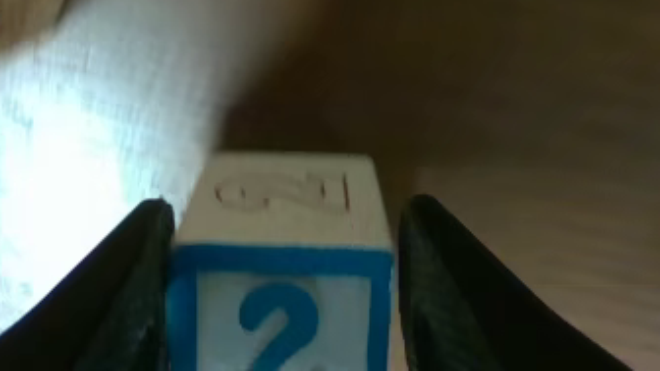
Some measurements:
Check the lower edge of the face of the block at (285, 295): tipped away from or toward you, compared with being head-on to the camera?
away from me
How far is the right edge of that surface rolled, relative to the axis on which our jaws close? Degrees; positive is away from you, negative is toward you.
1
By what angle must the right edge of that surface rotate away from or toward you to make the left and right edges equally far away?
turn it toward me by 1°
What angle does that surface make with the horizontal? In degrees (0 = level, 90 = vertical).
6°
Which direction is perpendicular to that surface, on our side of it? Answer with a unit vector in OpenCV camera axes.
(0.09, 0.34, -0.94)
